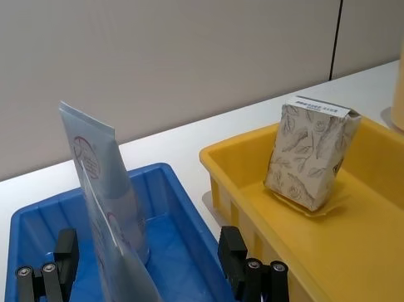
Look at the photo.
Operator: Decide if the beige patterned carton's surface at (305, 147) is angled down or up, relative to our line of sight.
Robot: Down.
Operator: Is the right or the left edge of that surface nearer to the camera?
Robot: Right.
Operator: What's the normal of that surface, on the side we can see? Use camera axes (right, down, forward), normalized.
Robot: x=-0.75, y=0.33, z=-0.57
